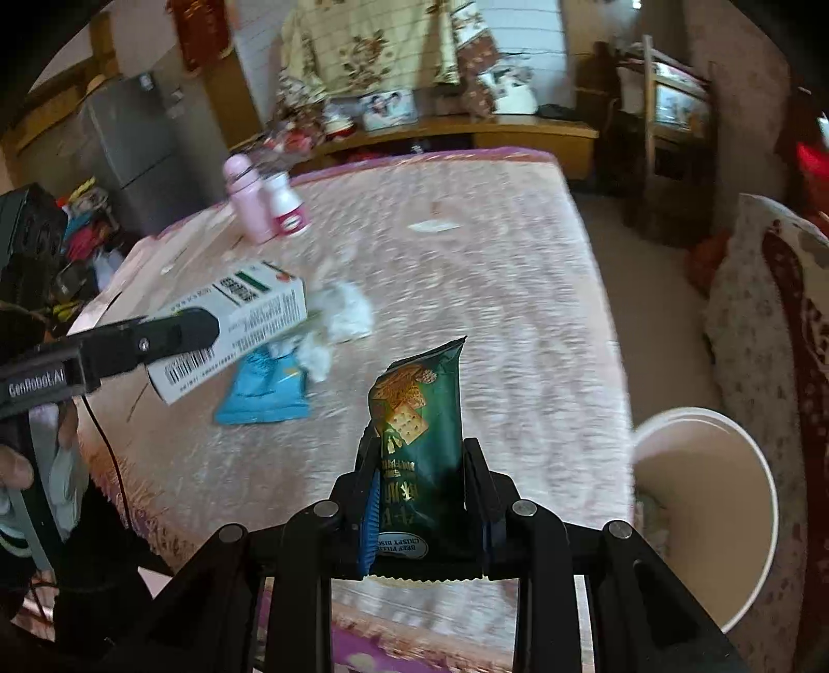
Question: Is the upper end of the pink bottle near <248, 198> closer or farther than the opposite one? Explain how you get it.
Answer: Ends: upper <234, 154>; lower <264, 241>
Axis, lower to upper (right, down, forward): (-0.13, -0.75, -0.65)
Result: closer

